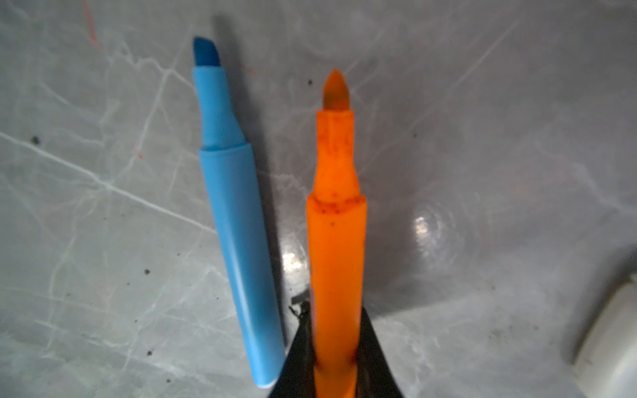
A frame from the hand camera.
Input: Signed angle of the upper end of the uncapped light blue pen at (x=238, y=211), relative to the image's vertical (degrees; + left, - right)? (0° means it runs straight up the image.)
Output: 12
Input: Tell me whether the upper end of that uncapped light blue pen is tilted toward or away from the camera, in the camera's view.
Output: toward the camera
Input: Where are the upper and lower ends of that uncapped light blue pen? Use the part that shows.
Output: (x=203, y=37) and (x=274, y=383)
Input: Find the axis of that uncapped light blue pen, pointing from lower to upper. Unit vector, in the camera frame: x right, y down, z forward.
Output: x=-0.09, y=-0.93, z=-0.35
